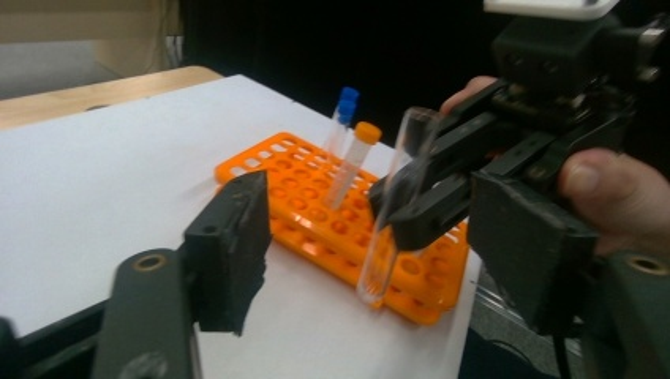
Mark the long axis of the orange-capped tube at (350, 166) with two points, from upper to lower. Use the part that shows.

(371, 124) and (330, 207)

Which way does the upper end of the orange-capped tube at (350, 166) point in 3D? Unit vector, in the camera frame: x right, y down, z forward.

[0.38, -0.77, -0.51]

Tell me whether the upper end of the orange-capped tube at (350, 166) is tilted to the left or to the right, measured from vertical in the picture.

To the right.

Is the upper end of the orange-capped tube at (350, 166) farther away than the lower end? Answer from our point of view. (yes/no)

No.

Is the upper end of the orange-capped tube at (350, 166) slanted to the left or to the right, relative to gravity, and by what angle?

7° to the right.

